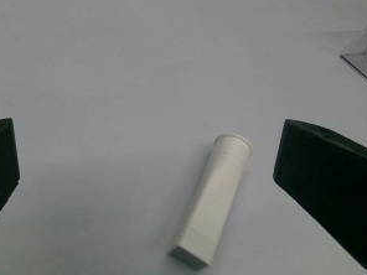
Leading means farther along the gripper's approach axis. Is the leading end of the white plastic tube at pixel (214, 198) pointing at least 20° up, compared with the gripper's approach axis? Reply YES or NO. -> YES
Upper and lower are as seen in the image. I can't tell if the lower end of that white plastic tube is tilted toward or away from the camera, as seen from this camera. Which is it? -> toward
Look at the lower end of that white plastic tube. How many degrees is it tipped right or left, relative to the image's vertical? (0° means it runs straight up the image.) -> left by 18°
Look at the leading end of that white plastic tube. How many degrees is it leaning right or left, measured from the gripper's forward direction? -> right by 31°
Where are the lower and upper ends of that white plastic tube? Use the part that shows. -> (191, 267) and (235, 134)
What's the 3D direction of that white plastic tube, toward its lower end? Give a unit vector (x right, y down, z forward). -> (-0.33, 0.70, -0.63)
